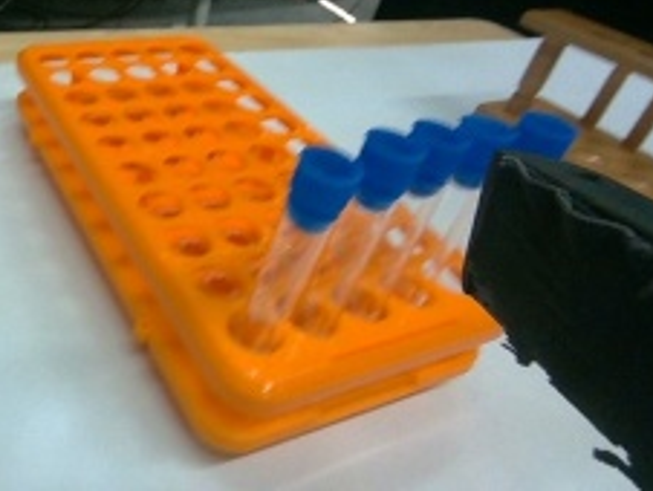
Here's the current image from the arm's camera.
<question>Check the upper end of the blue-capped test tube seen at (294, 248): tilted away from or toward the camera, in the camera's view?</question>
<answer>toward</answer>
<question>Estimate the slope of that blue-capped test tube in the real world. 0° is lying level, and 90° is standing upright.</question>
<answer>82 deg</answer>
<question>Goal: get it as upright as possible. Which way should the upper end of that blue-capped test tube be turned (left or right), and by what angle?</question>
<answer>turn it 2 deg left</answer>
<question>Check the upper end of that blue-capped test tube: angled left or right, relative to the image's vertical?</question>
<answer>right</answer>
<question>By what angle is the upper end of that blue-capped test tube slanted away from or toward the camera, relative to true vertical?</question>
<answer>8 deg toward</answer>
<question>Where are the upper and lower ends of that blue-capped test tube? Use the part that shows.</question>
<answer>(336, 151) and (251, 347)</answer>
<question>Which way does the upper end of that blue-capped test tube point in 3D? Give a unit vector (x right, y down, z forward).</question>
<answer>(0.31, -0.65, -0.69)</answer>
